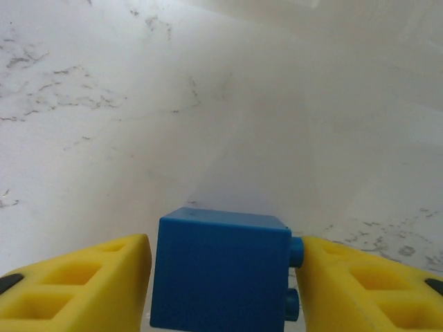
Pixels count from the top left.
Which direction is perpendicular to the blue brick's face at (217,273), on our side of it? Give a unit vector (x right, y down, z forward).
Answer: [-0.04, -0.06, -1.00]
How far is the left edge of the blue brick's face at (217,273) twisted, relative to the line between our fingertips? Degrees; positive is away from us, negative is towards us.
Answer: 1
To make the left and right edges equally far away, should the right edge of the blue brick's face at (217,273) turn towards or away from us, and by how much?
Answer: turn it away from us by 3 degrees
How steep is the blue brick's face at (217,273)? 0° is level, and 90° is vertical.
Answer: 1 degree
